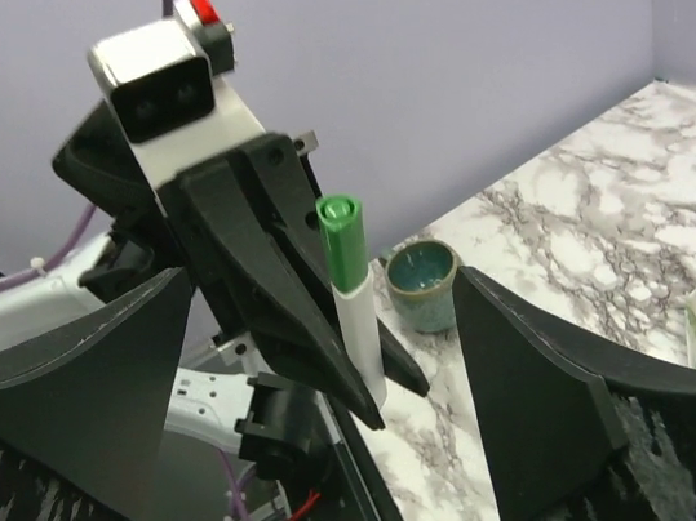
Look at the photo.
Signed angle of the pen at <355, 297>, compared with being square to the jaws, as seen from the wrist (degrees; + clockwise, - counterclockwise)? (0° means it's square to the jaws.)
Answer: -8
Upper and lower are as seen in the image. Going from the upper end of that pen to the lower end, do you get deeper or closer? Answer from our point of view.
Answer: Deeper
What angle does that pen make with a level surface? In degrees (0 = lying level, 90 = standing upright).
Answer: 75°
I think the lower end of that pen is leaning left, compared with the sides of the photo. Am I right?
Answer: No
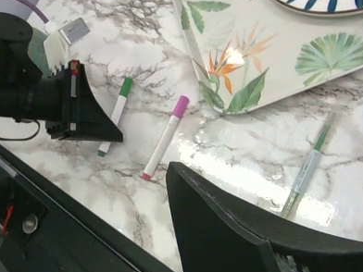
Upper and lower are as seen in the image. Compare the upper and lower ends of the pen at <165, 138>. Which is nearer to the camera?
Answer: Lower
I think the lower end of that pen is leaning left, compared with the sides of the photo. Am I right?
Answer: Yes
